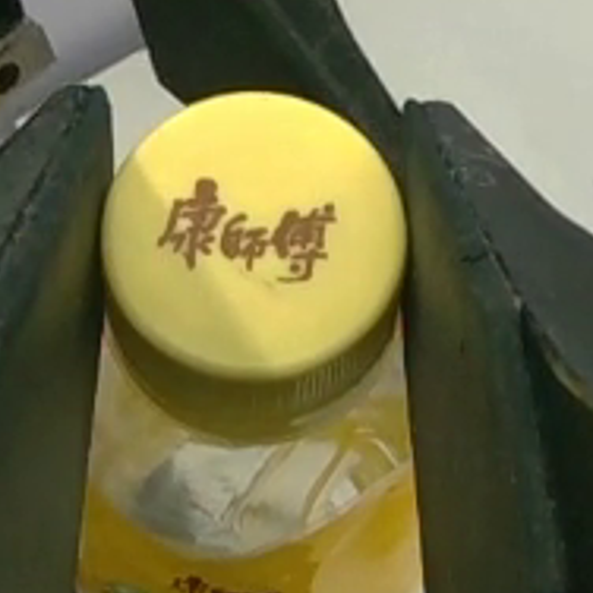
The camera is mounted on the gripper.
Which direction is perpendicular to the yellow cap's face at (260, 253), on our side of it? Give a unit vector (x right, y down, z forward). x=0.10, y=-0.38, z=-0.92
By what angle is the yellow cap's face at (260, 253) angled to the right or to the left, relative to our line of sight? 5 degrees right
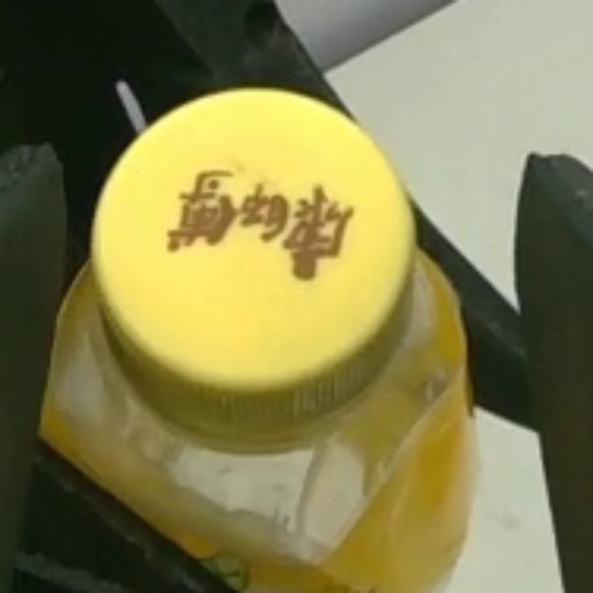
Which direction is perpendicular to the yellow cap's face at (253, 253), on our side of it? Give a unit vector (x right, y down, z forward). x=-0.03, y=-0.30, z=-0.95
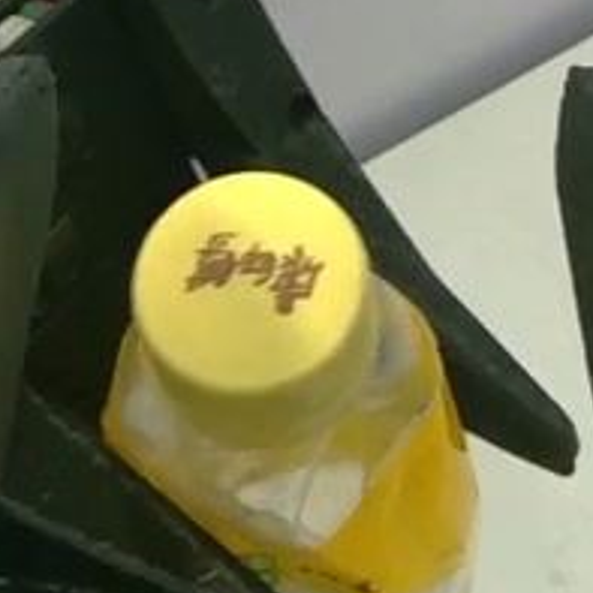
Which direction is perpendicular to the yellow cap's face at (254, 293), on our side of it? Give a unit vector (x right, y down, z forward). x=-0.09, y=-0.33, z=-0.94
